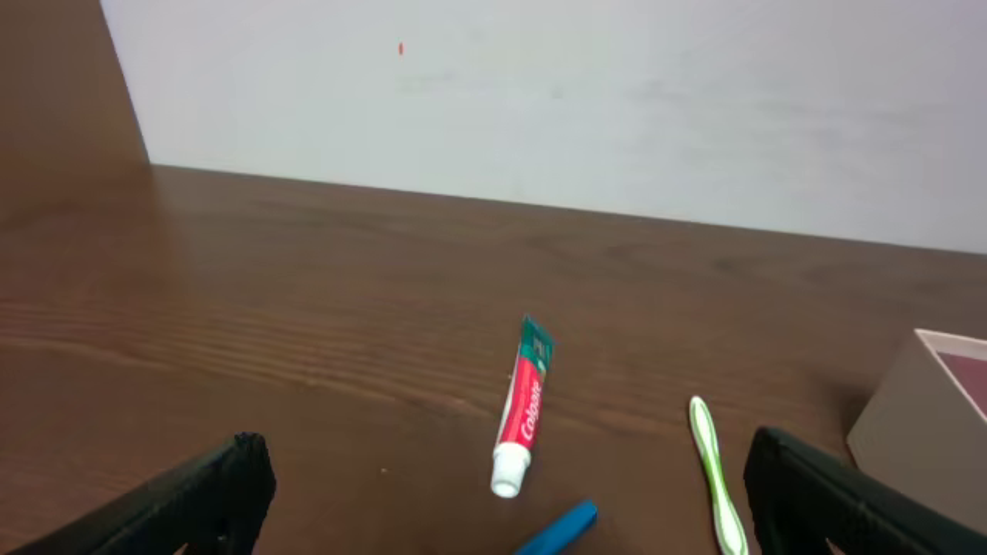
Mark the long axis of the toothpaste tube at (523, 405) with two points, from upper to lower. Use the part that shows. (541, 320) and (503, 497)
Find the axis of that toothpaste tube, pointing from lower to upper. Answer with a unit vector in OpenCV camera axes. (0.21, -0.51, 0.84)
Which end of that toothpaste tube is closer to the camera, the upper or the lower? Lower.
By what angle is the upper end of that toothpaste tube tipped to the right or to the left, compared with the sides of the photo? Right by 12°.
